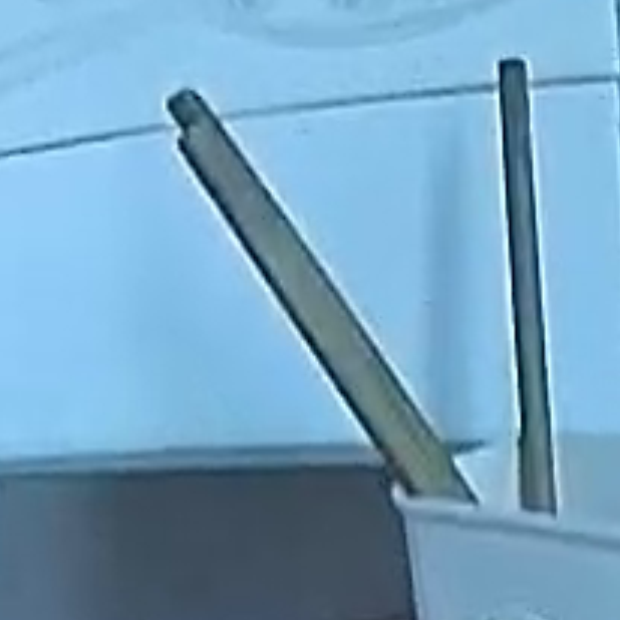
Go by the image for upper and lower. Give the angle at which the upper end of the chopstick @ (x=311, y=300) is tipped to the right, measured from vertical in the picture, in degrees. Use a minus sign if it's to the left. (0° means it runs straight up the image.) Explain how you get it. Ends: upper (x=172, y=94); lower (x=450, y=509)
Result: -34
